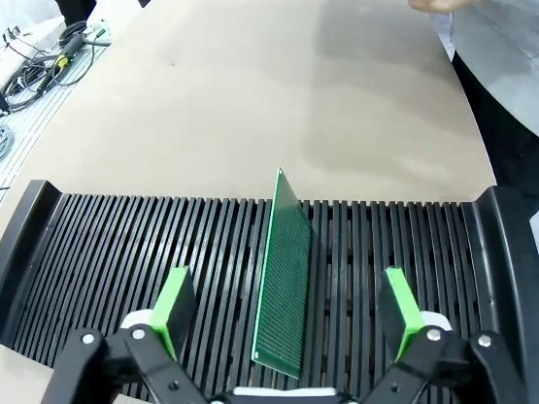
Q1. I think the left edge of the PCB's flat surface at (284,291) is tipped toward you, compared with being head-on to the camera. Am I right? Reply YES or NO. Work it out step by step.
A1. Normal (right, down, forward): (0.93, -0.10, -0.34)
Result: YES

